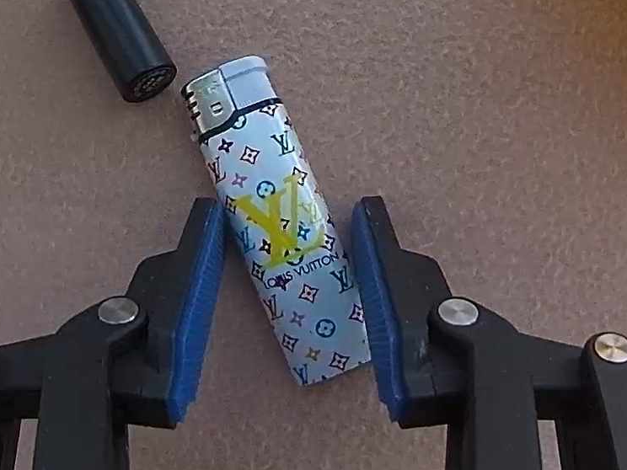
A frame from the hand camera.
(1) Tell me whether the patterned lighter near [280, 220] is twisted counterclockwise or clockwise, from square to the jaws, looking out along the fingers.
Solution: Counterclockwise
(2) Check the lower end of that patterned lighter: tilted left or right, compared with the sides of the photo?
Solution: Right
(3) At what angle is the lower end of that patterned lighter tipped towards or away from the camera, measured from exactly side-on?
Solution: 7 degrees towards the camera
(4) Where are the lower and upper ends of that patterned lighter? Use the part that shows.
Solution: [342, 373] and [220, 64]
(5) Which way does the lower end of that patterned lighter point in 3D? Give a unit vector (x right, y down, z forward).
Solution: x=0.37, y=0.93, z=-0.05
